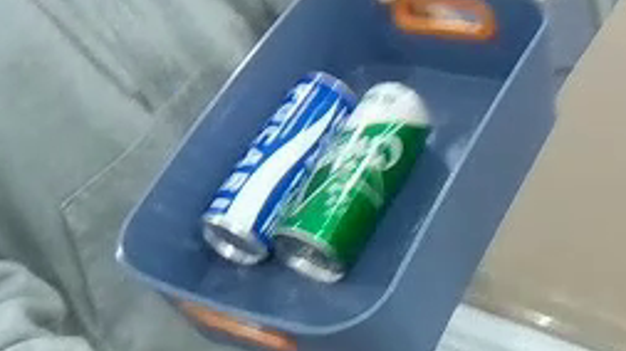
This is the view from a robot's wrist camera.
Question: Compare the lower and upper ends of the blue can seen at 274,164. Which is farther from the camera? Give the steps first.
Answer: Ends: upper 336,78; lower 215,252
Axis, lower to upper (right, down, forward): (0.53, -0.78, 0.34)
Result: upper

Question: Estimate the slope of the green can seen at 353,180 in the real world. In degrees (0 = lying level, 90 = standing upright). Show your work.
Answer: Ends: upper 416,93; lower 293,270
Axis, lower to upper (right, down, forward): (0.53, -0.75, 0.39)
Up: (-0.36, -0.63, -0.68)
Result: 1°

